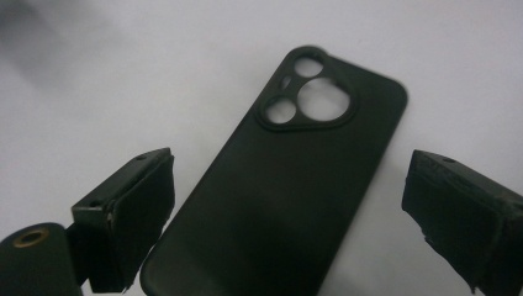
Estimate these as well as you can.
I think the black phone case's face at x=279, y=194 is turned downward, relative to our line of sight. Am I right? No.
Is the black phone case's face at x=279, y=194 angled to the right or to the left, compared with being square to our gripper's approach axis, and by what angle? 8° left.
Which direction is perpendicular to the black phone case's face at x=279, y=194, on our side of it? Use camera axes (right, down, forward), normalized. [-0.10, -0.37, -0.92]
